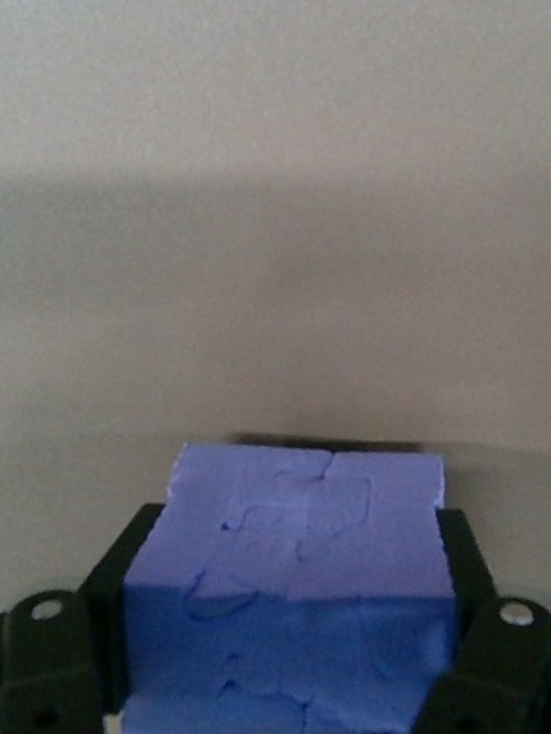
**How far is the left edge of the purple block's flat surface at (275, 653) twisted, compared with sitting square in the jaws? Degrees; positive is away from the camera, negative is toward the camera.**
1

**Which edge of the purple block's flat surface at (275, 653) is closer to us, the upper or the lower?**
upper

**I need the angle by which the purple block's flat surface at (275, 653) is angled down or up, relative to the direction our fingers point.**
0°

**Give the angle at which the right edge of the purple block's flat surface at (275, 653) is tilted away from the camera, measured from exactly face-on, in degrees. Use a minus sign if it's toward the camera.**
-7

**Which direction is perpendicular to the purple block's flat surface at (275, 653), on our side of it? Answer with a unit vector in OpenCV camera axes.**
[-0.12, 0.20, -0.97]

